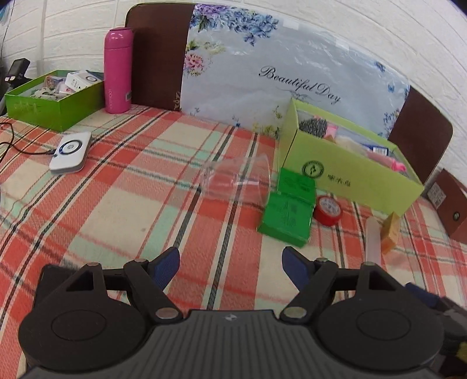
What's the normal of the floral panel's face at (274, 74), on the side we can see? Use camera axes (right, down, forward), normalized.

[-0.16, 0.62, -0.77]

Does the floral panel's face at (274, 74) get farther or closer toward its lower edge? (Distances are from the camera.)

Farther

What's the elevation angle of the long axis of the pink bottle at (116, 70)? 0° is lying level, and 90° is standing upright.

89 degrees

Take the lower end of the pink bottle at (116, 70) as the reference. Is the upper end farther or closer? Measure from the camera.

Closer

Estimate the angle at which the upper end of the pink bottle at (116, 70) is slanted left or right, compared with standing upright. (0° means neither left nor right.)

1 degree right

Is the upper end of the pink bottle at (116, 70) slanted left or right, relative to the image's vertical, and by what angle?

2 degrees right

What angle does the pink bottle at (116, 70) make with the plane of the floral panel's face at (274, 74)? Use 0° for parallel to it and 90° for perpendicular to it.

2 degrees

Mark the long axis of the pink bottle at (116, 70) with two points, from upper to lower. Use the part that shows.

(119, 27) and (117, 113)

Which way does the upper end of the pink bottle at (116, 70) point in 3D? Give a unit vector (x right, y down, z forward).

[0.23, -0.72, -0.66]

